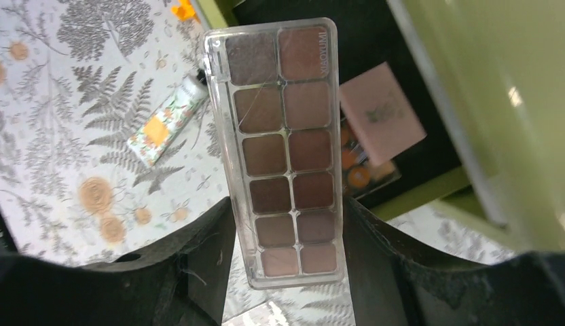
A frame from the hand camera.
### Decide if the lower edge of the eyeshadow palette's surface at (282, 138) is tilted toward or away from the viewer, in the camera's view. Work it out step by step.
Normal (right, down, forward): [-0.01, 0.38, -0.93]
Result: Away

